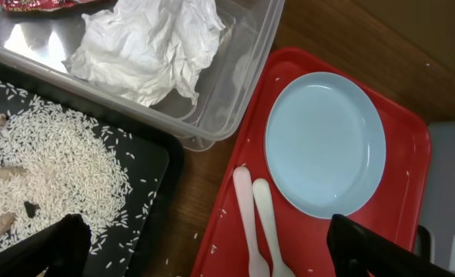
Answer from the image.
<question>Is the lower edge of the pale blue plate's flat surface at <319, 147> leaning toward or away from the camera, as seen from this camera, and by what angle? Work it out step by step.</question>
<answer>Normal (right, down, forward): [0.34, -0.08, -0.94]
Result: 4° toward the camera</answer>
